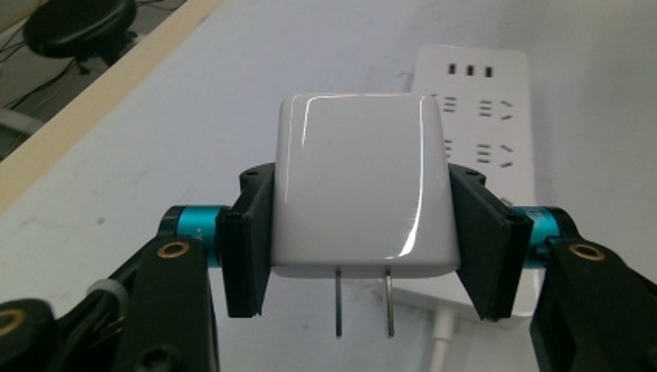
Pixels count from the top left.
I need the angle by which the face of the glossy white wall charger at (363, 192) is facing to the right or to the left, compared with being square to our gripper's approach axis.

Left by 2°.

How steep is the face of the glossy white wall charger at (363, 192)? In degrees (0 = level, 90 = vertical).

13°.

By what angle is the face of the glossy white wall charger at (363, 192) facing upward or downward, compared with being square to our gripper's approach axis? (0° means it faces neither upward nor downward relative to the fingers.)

Up by 38°.

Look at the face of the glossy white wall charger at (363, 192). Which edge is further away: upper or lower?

Upper.

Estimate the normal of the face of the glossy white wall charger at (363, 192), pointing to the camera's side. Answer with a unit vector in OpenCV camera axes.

x=-0.03, y=-0.36, z=-0.93

